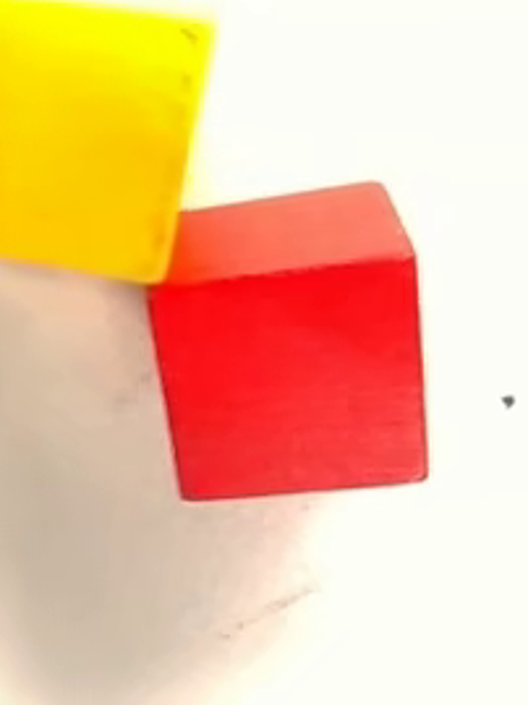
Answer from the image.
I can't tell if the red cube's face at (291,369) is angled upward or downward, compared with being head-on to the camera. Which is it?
Down

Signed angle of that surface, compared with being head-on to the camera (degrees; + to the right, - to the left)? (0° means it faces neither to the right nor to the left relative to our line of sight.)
2

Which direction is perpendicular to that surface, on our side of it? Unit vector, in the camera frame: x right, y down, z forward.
[0.02, 0.39, -0.92]

